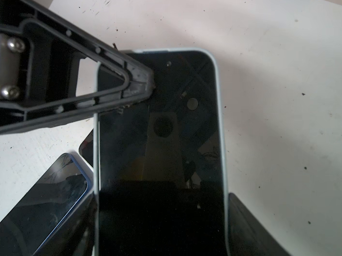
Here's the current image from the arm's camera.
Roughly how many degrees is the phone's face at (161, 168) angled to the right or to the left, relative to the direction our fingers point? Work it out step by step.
Normal (right, down, forward): (0.04, -0.05, -1.00)
Fingers: (-0.06, -0.55, 0.84)
Result: 2 degrees to the left

